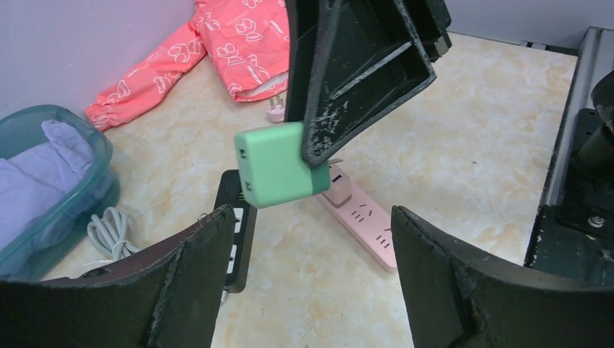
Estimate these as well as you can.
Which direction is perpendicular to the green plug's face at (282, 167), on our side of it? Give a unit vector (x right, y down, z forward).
x=0.40, y=0.13, z=-0.91

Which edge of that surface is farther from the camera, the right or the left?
the right edge

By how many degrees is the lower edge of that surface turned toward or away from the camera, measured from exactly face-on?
away from the camera by 7 deg

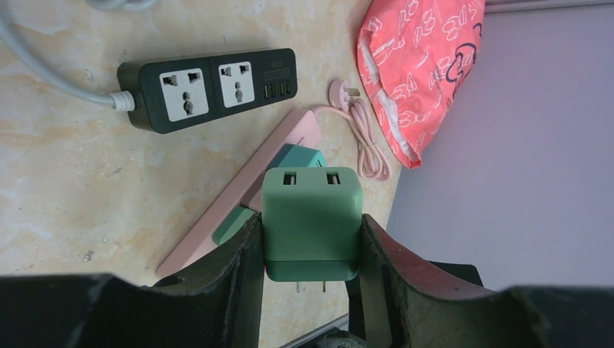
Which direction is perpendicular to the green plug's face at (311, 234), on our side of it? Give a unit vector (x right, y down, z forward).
x=0.02, y=0.36, z=-0.93

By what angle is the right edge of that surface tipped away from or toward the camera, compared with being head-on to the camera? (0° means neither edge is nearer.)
away from the camera by 2 deg

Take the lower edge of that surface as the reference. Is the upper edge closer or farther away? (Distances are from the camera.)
closer

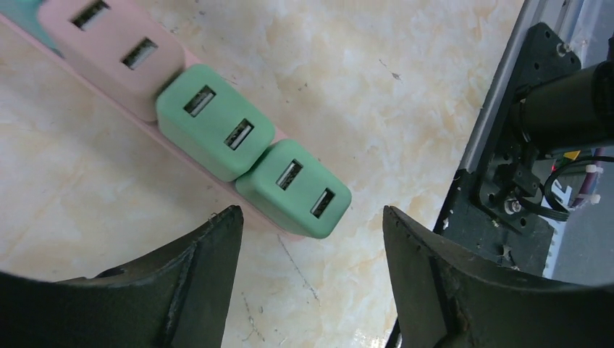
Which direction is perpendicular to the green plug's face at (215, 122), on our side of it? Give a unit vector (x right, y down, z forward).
x=0.35, y=-0.06, z=-0.94

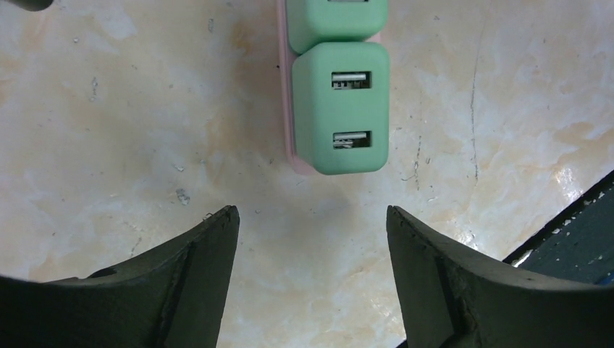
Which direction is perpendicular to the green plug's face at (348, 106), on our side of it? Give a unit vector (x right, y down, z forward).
x=0.15, y=0.21, z=-0.97

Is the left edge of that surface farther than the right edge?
no

